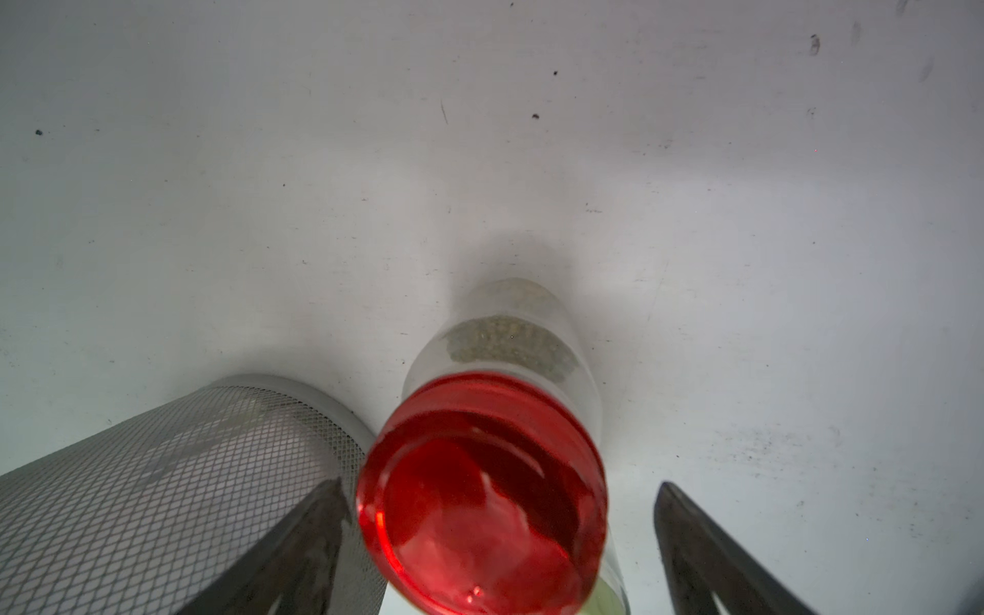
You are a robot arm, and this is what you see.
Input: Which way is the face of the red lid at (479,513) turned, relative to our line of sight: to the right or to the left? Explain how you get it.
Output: Normal (right, down, forward): (-0.13, 0.20, -0.97)
Result: Left
